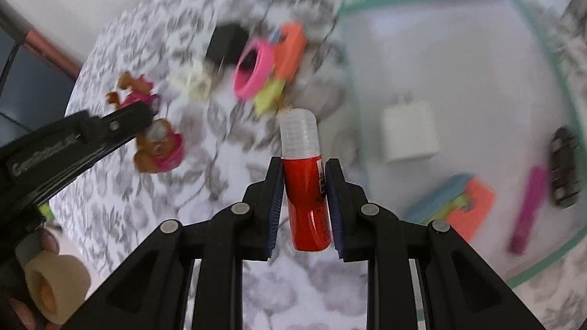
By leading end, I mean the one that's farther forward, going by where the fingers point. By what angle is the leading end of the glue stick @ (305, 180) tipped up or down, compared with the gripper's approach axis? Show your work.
Ends: upper (297, 108); lower (313, 251)
Axis, lower to upper (right, down, forward): x=-0.10, y=-0.99, z=-0.02
Fingers: x=0.03, y=-0.50, z=0.87
Result: up by 62°
